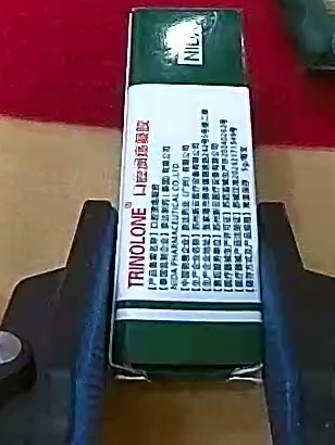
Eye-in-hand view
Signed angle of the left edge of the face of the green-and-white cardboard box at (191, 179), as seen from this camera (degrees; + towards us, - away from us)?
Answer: 5
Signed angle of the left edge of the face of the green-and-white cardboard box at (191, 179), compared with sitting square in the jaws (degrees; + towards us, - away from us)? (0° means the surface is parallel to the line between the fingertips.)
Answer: 3
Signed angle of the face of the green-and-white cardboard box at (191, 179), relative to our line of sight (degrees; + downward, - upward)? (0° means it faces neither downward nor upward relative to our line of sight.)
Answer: -30
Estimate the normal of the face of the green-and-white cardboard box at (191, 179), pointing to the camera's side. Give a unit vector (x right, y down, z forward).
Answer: x=0.05, y=-0.44, z=-0.90
